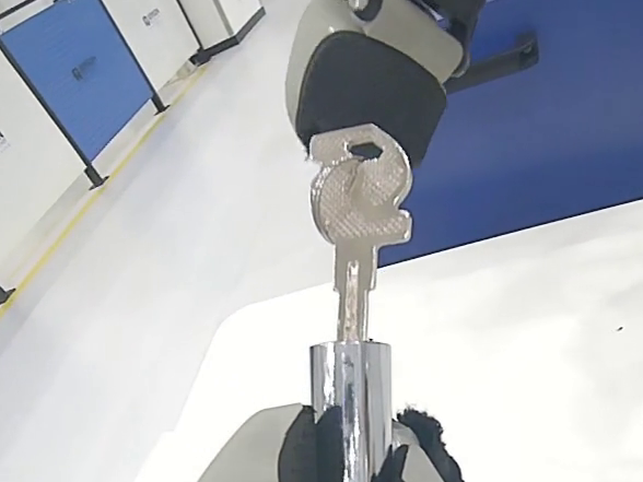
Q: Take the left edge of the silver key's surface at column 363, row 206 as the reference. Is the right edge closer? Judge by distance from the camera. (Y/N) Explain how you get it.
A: Normal (right, down, forward): x=0.10, y=-0.18, z=-0.98
Result: N
